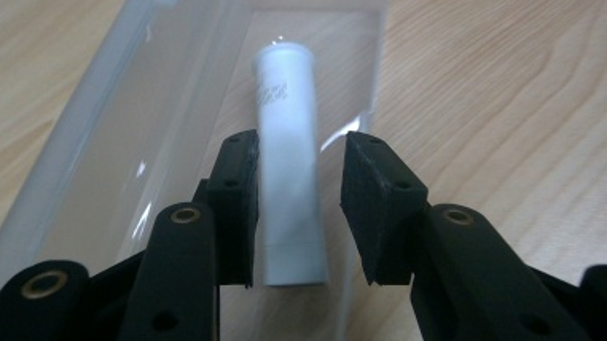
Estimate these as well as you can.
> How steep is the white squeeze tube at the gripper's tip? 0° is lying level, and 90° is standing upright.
7°
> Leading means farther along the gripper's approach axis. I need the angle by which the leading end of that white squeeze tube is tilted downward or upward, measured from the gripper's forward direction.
52° upward
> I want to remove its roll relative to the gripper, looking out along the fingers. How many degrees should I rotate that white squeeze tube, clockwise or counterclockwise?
turn it 1° clockwise
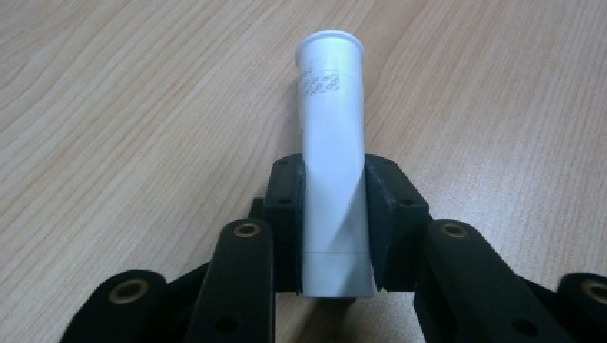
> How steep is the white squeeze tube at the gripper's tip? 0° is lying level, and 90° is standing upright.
14°
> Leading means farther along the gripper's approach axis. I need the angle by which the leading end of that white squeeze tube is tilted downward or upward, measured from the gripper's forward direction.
63° upward
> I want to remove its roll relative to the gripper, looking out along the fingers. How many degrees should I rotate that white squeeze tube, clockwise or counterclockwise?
turn it 2° clockwise
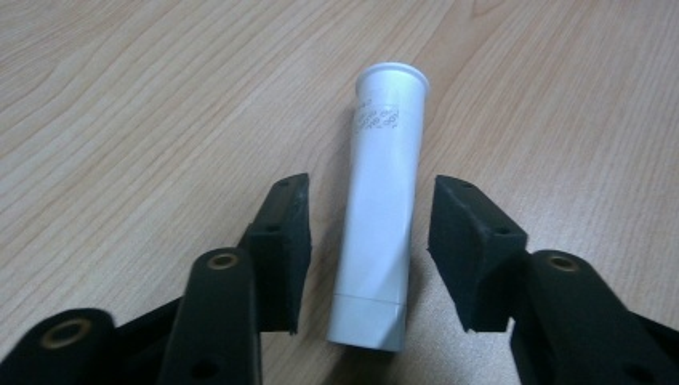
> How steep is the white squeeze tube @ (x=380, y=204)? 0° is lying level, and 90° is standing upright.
4°
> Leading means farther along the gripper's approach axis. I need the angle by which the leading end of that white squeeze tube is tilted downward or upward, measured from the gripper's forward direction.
51° upward
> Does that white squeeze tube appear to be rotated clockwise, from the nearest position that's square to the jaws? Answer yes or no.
yes
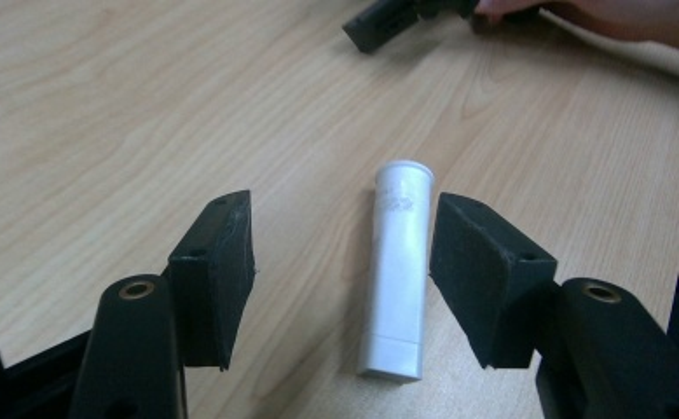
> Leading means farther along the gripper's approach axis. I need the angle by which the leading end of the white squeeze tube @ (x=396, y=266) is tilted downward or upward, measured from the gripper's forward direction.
43° upward
